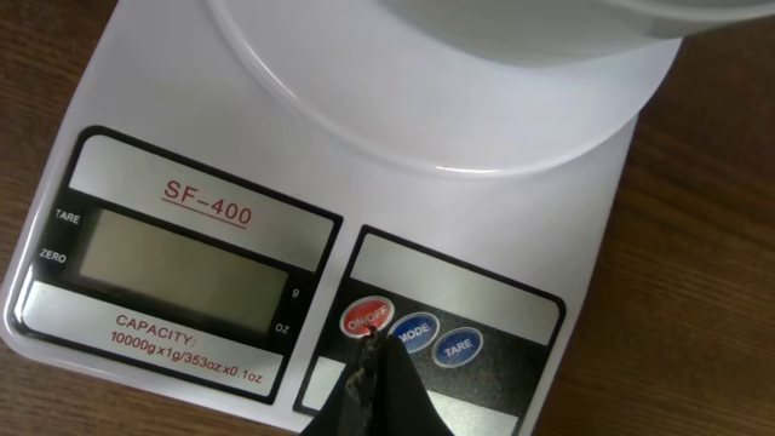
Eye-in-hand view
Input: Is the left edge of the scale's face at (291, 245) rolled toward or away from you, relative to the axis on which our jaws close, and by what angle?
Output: 9° toward me
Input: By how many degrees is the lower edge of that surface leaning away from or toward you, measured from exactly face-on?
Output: 7° away from me
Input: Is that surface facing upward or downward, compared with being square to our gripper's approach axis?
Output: Upward
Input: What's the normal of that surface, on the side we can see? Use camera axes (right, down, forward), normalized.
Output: (0.15, 0.05, -0.99)
